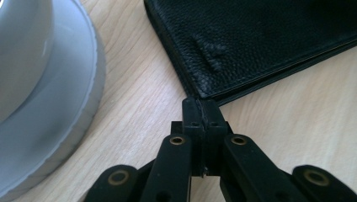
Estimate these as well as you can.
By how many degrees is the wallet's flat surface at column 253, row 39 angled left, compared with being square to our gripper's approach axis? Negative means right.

-6

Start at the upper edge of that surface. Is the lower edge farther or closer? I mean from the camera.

closer

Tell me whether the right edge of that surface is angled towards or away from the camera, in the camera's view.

away

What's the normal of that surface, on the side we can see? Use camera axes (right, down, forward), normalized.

[0.08, -0.30, -0.95]

